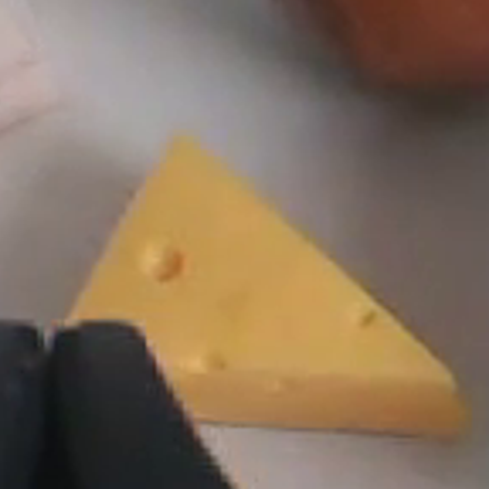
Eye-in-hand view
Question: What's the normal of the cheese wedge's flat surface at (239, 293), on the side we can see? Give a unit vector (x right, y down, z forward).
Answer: (-0.20, -0.36, -0.91)

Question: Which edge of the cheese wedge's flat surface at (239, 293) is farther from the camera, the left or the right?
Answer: left

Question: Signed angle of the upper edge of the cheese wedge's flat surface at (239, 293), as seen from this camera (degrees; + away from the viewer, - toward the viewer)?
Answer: 20

